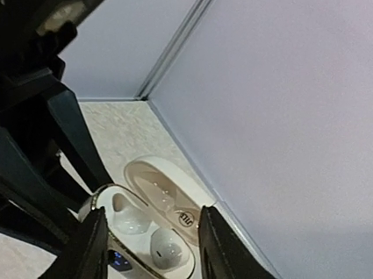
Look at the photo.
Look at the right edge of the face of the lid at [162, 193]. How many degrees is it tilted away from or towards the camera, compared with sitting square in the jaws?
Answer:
19° towards
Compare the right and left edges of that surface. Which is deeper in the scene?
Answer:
Left
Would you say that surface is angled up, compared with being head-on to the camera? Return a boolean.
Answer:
False
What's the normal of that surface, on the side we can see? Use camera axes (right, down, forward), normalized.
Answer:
(-0.22, 0.07, -0.97)
